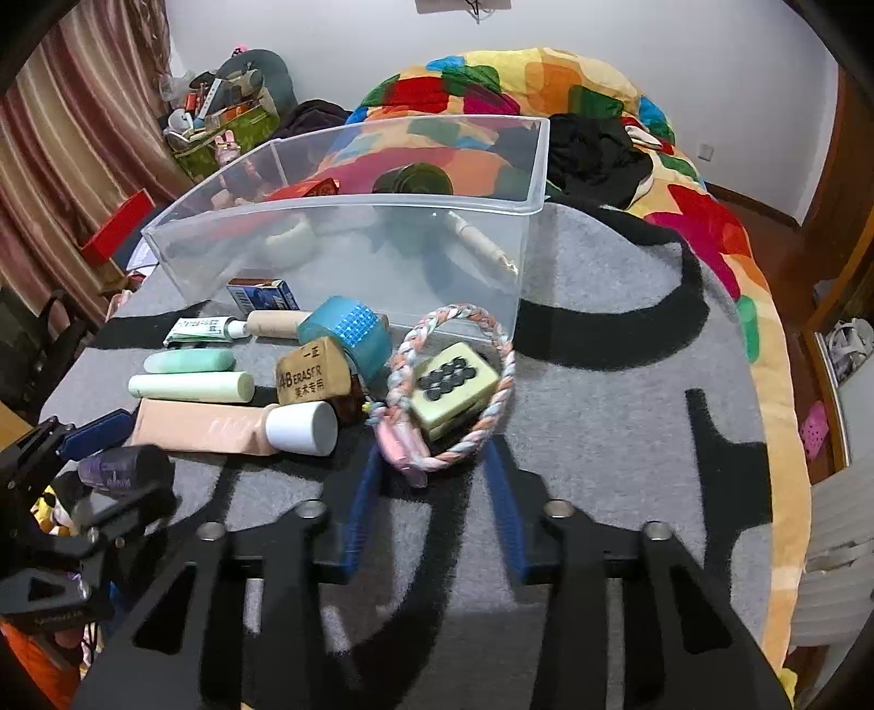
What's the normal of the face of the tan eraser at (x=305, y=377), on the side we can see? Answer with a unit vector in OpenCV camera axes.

[-0.52, -0.06, -0.85]

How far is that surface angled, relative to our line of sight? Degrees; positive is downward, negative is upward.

-1

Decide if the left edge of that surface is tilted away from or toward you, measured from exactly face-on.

away from me

